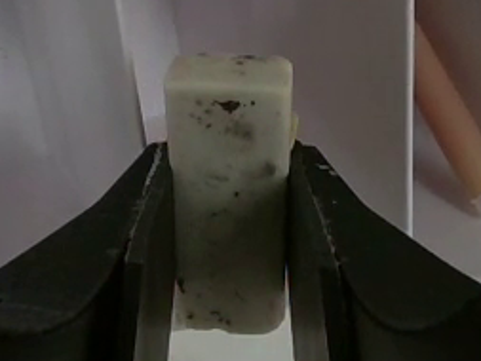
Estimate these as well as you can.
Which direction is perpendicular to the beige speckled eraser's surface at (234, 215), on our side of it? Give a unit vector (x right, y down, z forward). [-0.08, 0.52, -0.85]
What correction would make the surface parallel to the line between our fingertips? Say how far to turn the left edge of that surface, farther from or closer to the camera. Turn it closer to the camera by 5 deg.
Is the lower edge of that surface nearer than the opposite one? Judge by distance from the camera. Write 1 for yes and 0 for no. 0
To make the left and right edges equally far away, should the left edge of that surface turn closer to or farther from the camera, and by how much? Turn it closer to the camera by 6 deg.
